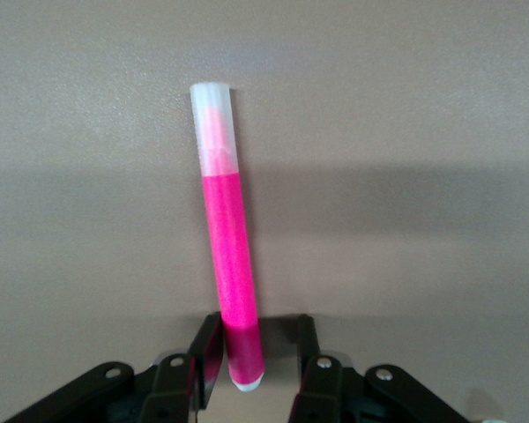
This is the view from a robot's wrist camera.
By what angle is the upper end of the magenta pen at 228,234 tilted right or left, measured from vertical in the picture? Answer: Left by 8°.
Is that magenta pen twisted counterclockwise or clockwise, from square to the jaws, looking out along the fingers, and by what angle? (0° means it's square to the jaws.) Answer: Counterclockwise by 6°.
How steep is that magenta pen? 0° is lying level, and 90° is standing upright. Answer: 2°.
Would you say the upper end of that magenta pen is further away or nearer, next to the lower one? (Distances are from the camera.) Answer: Nearer.
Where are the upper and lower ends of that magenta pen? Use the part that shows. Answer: 208,82 and 250,390
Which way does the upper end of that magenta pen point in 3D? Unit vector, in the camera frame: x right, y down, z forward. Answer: (-0.12, -0.98, -0.13)
